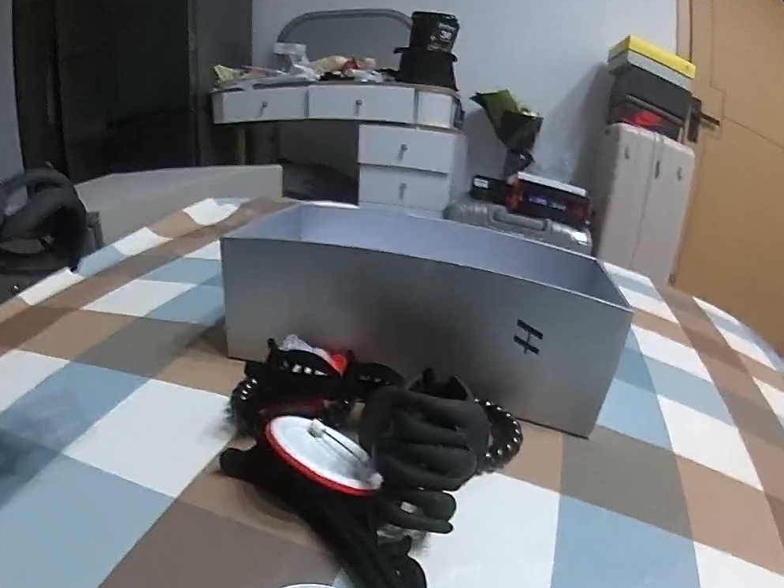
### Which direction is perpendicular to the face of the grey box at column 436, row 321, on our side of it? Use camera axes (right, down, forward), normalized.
x=-0.26, y=0.28, z=-0.93

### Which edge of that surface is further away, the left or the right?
Left.

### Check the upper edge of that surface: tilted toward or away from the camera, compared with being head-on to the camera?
Toward.

